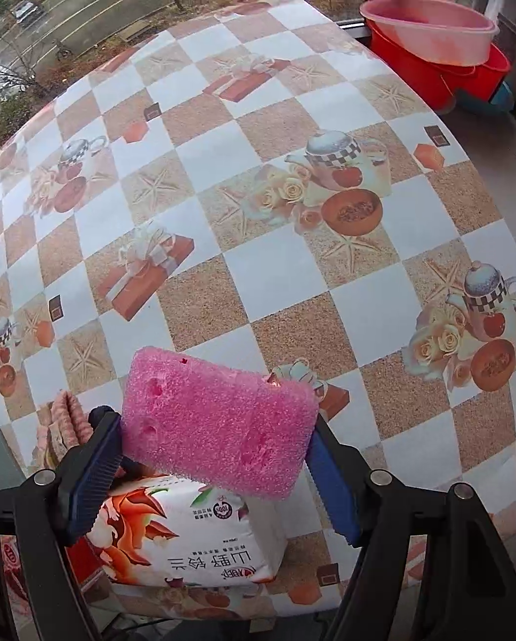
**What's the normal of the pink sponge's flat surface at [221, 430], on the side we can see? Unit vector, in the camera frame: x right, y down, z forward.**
[0.01, -0.06, -1.00]

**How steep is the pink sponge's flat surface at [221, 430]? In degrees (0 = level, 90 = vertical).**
9°.

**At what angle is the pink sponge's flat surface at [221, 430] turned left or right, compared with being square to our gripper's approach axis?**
Left by 8°.

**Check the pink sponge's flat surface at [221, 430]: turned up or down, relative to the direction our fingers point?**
Up.

